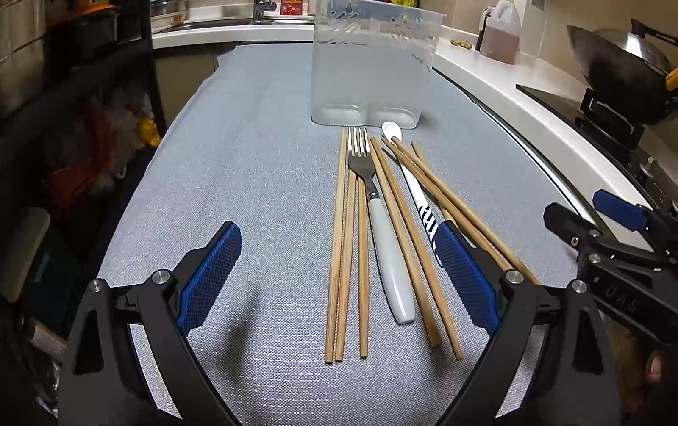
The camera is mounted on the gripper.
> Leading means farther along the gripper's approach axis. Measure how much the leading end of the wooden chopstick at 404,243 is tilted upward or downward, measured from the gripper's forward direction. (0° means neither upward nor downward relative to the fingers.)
up by 19 degrees
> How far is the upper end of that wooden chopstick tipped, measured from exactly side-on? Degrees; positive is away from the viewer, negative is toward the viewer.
38
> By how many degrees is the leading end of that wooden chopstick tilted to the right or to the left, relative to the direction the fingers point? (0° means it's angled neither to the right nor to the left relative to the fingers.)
left by 6 degrees
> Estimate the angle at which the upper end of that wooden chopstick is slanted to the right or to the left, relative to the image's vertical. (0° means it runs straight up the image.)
left by 18 degrees
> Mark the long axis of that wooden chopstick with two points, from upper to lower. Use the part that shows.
367,140 and 436,345
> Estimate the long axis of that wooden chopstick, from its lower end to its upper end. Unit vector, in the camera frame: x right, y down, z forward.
[-0.11, -0.74, 0.66]
